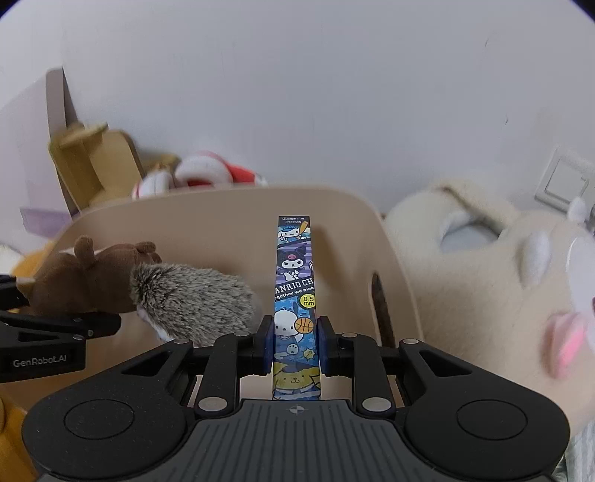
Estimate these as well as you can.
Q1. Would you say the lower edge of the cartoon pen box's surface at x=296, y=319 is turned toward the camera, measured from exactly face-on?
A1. Yes.

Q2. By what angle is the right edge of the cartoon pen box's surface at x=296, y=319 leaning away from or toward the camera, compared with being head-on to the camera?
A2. Toward the camera by 3 degrees.

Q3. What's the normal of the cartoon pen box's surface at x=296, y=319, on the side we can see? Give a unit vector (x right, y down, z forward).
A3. (-0.04, -0.71, -0.70)

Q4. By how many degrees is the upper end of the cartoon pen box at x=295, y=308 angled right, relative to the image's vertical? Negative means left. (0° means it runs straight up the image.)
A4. -1

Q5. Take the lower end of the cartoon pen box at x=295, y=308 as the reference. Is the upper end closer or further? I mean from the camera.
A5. Further.

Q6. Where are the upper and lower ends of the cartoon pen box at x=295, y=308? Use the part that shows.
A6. x=293, y=215 and x=298, y=401

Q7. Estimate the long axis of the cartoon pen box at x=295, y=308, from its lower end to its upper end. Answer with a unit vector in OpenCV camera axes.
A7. (-0.02, -0.70, 0.72)

